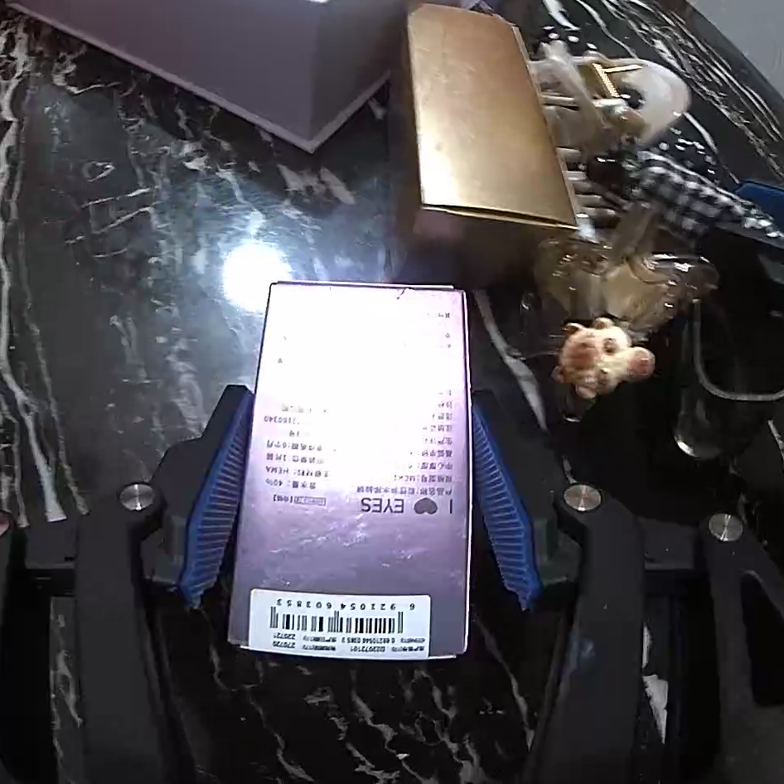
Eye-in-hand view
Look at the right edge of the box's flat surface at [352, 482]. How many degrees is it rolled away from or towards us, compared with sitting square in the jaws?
0°
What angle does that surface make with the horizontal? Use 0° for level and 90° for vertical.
6°
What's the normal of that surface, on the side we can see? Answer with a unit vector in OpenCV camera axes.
[0.08, -0.31, -0.95]
